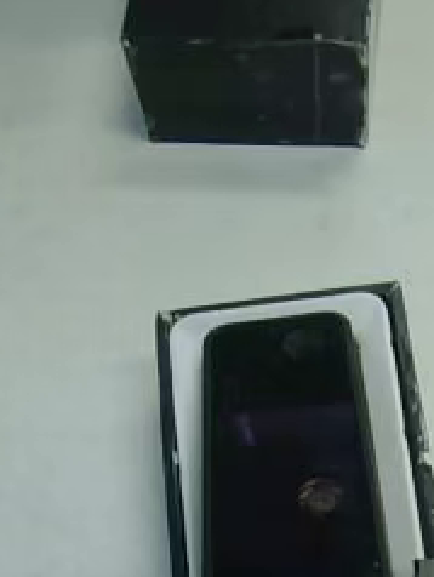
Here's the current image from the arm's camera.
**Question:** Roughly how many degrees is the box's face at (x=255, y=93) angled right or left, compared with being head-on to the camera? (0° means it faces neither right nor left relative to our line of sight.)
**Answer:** left by 8°

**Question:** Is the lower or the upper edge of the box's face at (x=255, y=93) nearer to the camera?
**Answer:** the upper edge

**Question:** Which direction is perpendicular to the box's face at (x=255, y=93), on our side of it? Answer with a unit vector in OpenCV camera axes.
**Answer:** (-0.12, 0.76, -0.64)

